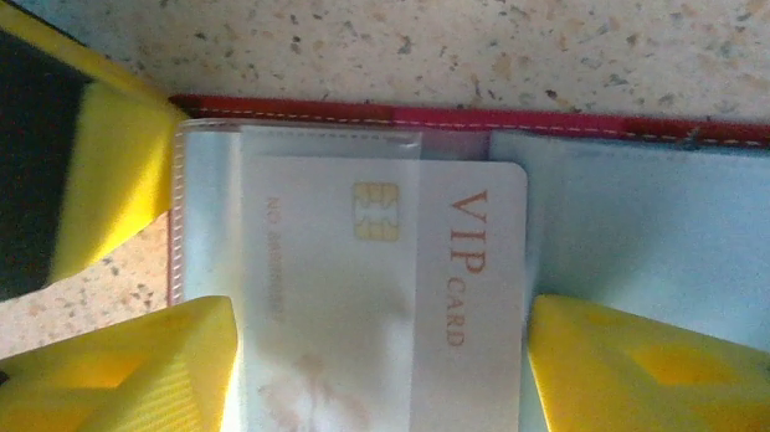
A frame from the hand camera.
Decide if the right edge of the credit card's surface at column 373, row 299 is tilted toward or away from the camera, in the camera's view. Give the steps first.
Normal (right, down, forward): (-0.20, 0.25, -0.95)
Result: toward
